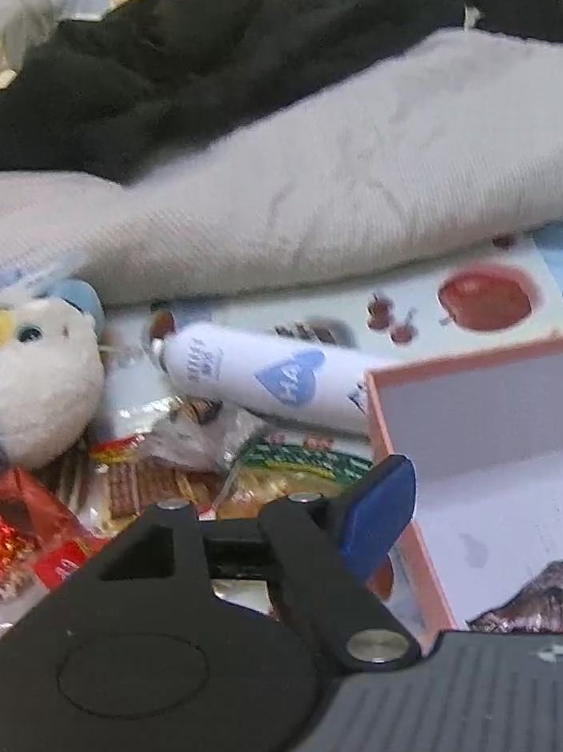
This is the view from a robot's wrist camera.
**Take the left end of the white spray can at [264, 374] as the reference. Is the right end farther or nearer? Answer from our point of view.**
nearer

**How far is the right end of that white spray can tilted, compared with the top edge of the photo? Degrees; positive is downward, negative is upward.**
13

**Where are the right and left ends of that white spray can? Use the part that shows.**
[377, 399] and [153, 346]

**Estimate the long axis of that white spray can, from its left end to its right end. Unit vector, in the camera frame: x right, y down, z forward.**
[0.92, 0.20, -0.34]

